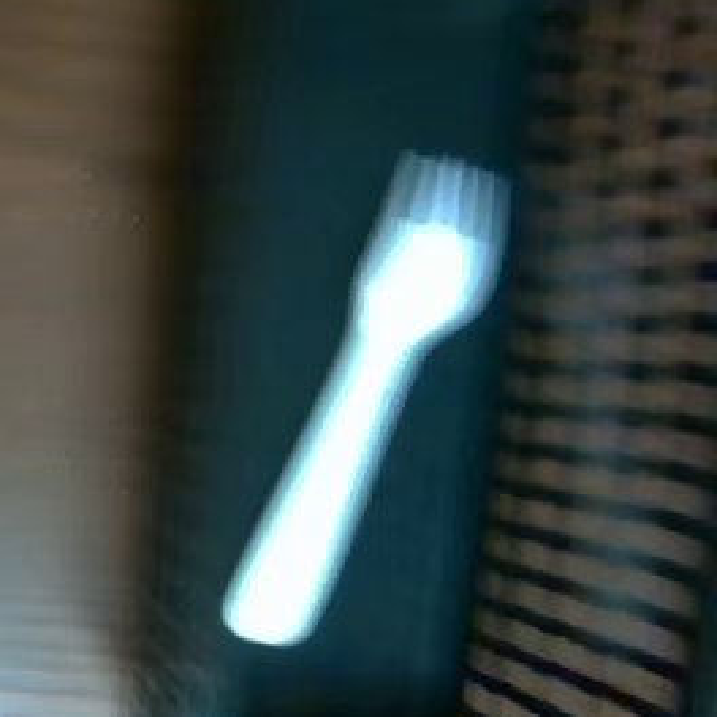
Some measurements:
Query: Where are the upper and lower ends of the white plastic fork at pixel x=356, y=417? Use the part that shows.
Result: x=476, y=164 and x=250, y=640
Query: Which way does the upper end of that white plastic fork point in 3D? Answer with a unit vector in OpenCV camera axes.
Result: x=0.36, y=-0.92, z=0.14
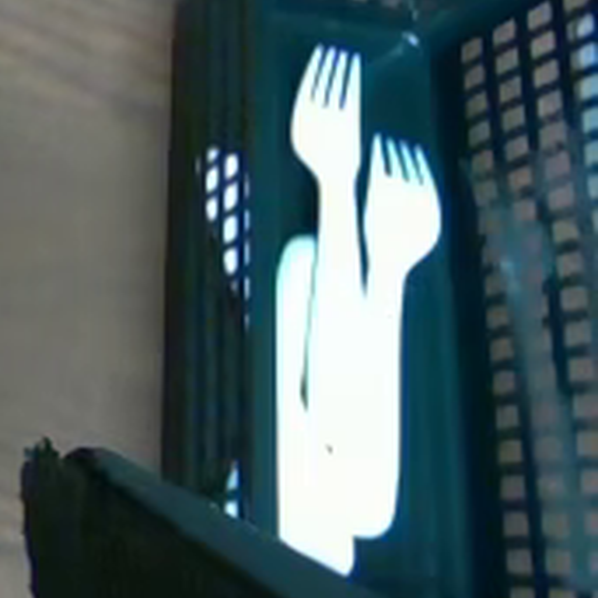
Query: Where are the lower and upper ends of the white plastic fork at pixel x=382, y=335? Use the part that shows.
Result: x=354, y=534 and x=410, y=139
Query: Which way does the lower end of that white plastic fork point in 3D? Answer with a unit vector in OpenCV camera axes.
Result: x=-0.17, y=0.92, z=-0.35
